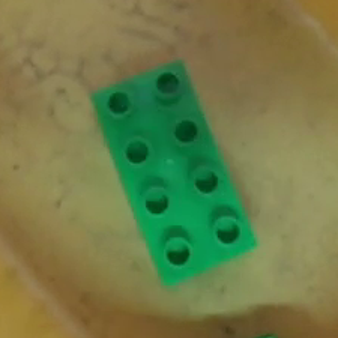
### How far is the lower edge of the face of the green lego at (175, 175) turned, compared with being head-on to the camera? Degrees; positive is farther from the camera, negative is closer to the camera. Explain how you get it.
Normal (right, down, forward): [-0.04, -0.20, -0.98]
Result: -11

